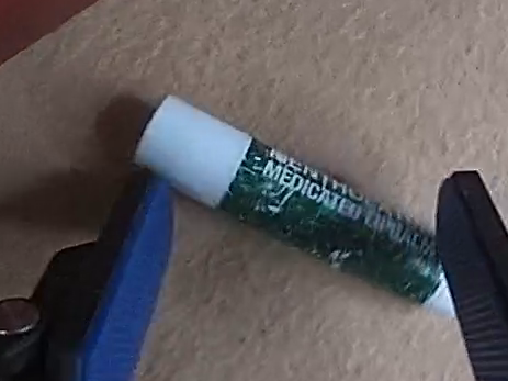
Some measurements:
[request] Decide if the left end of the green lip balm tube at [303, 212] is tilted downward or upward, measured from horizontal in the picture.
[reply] up
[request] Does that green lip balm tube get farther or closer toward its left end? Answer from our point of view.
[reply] closer
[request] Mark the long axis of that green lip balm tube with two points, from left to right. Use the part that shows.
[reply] [143, 123] and [467, 292]
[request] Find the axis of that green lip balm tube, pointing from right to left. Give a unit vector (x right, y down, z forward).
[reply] x=-0.88, y=-0.48, z=-0.08
